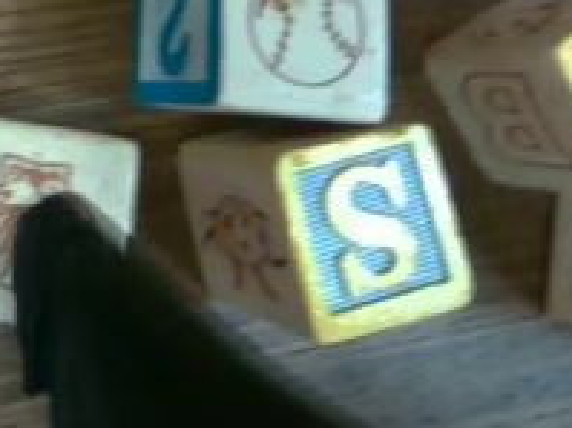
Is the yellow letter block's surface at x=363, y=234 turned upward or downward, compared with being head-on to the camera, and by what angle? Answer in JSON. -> {"direction": "down", "degrees": 9}
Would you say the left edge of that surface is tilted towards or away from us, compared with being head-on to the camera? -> Towards.
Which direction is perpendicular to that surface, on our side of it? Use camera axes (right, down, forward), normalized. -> x=0.54, y=0.12, z=-0.83
